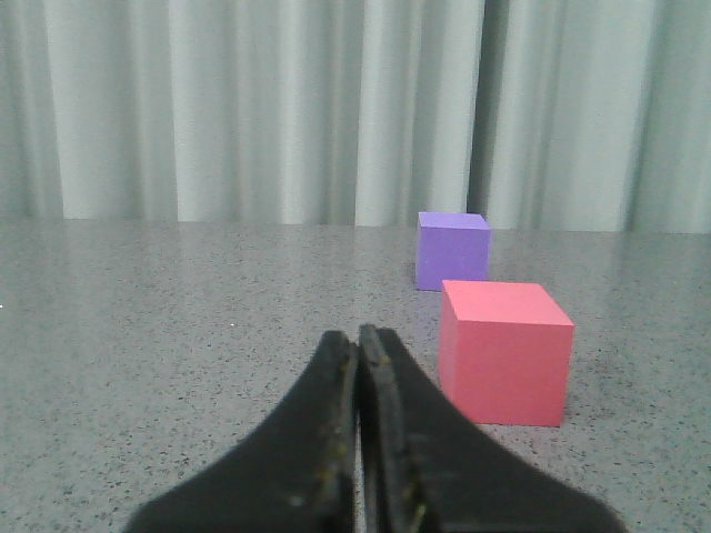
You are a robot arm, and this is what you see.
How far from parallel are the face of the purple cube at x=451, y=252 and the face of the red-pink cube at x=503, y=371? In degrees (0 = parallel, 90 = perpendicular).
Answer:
2 degrees
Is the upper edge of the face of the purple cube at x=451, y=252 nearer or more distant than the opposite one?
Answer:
nearer
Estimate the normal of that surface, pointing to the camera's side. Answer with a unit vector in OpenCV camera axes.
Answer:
x=-0.07, y=0.33, z=-0.94
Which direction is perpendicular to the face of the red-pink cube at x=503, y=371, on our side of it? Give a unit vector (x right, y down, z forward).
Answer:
x=-0.04, y=0.33, z=-0.94
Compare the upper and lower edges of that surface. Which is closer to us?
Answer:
the upper edge
